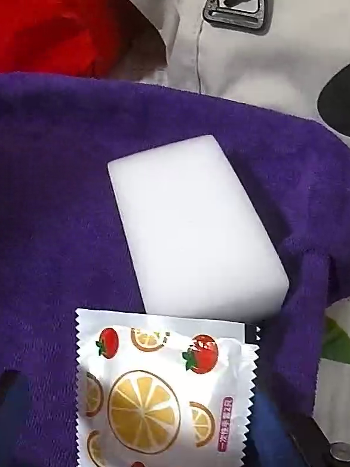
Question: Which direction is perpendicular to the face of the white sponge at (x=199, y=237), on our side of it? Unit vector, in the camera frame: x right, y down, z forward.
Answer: [-0.11, -0.55, -0.83]

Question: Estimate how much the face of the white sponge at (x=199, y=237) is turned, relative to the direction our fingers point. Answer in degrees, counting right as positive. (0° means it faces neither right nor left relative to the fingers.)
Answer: -15

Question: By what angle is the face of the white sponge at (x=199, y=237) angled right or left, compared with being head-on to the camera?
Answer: 3° left

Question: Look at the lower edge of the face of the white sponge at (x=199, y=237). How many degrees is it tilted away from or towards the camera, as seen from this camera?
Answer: 33° towards the camera

